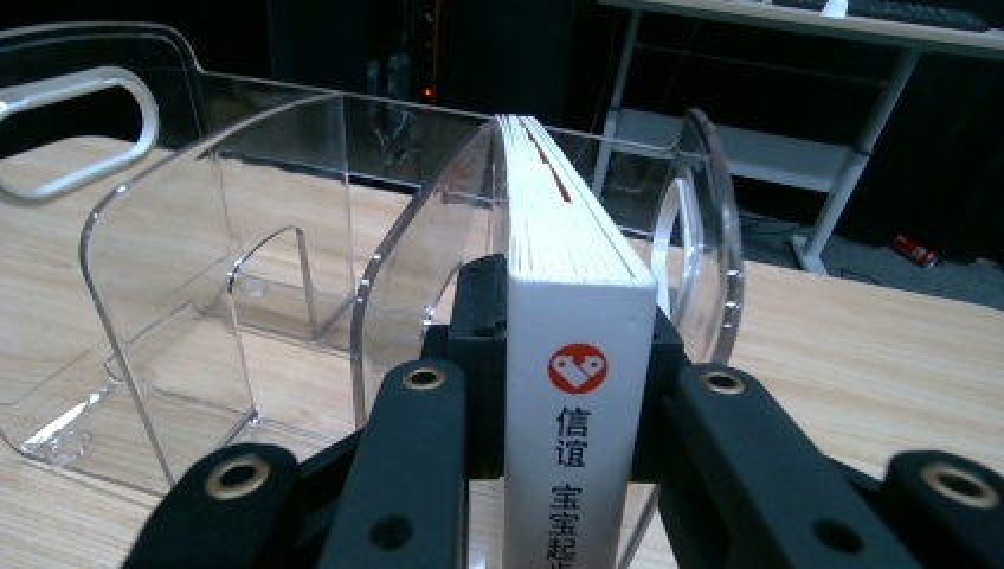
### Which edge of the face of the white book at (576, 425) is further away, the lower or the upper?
Lower

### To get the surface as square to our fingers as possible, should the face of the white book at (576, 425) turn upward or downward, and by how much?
Turn it 3 degrees up

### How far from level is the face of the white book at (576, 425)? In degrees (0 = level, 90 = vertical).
77 degrees

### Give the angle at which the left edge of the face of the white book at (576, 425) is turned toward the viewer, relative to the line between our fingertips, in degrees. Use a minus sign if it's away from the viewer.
1

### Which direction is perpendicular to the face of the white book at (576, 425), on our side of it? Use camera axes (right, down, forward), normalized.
[0.03, 0.37, -0.93]

